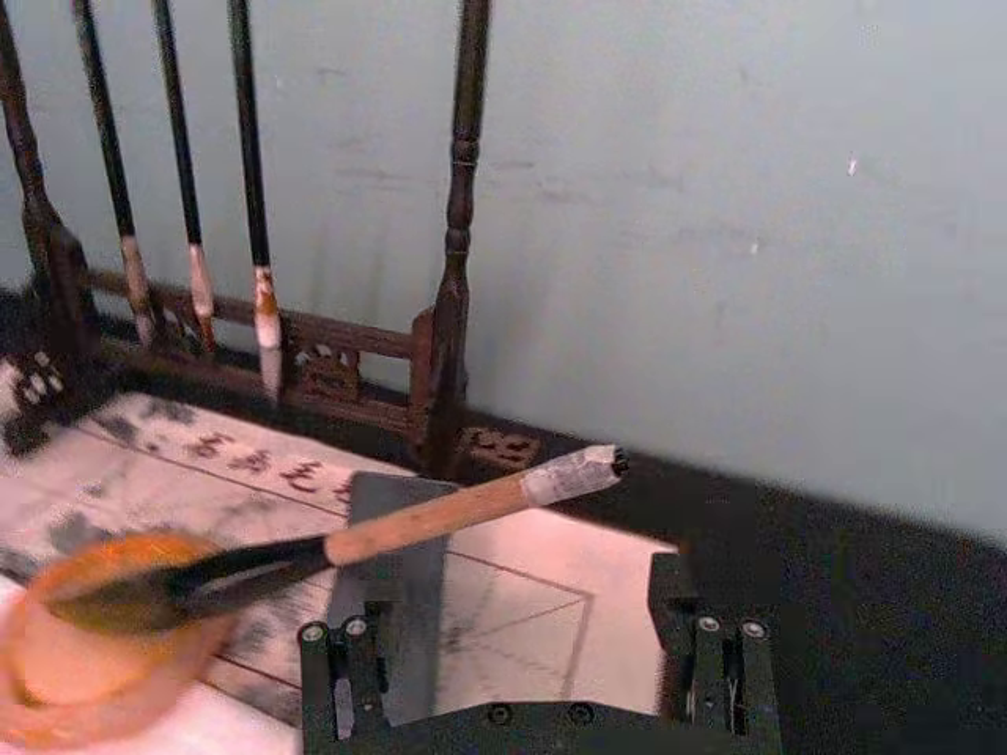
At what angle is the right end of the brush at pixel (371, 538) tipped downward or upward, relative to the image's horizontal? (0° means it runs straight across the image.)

17 degrees up

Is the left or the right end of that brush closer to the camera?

right

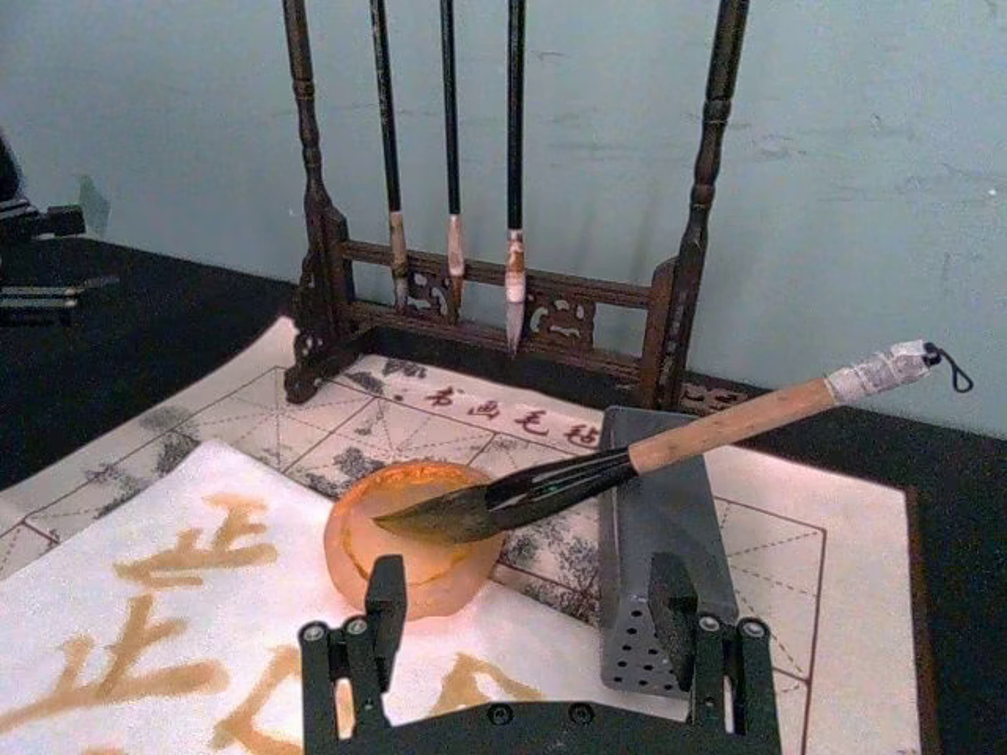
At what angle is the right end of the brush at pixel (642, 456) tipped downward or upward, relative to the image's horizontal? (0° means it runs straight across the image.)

19 degrees up

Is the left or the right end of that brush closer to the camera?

right

